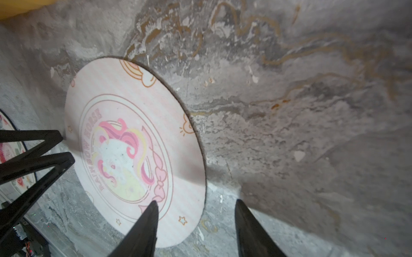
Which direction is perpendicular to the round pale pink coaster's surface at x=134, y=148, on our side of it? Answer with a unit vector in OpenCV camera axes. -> (-0.36, 0.25, -0.90)
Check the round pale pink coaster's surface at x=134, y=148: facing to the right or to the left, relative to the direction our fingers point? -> Left.
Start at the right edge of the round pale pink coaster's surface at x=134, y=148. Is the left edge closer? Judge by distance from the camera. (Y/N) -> N
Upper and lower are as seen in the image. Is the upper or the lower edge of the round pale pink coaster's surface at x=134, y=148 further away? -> Lower.
